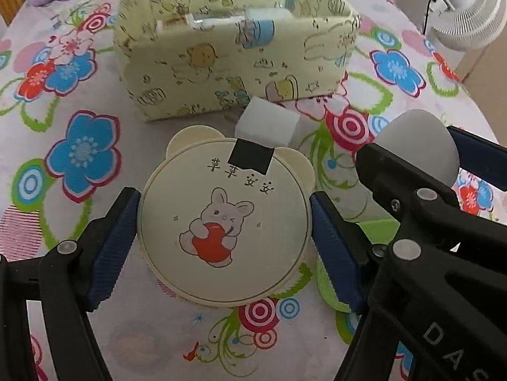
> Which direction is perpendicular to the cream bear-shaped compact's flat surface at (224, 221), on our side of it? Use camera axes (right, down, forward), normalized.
(0.11, -0.23, -0.97)
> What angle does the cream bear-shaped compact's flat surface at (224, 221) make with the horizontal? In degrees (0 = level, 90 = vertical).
7°
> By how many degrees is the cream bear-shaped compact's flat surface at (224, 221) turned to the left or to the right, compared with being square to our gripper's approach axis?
1° left
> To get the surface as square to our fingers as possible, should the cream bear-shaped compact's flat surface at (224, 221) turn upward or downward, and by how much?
turn it 43° down
